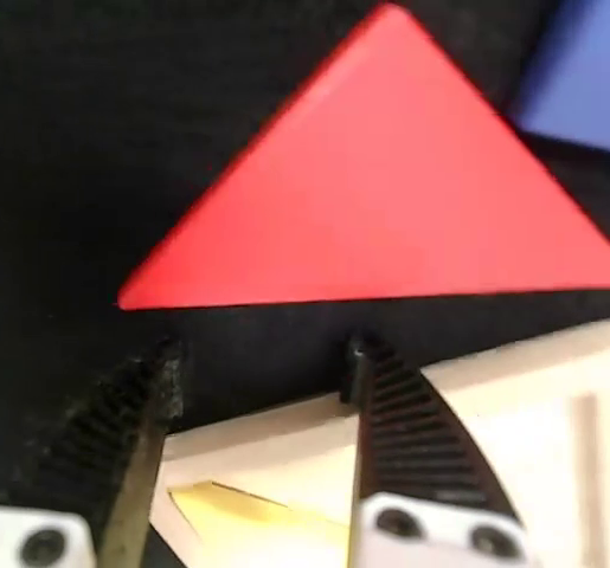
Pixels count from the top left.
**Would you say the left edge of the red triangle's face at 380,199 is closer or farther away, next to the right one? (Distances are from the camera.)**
Closer.

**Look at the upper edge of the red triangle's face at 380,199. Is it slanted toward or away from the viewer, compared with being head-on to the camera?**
Toward.

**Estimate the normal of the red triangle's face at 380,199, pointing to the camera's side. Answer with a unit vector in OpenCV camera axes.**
x=0.09, y=0.57, z=-0.82

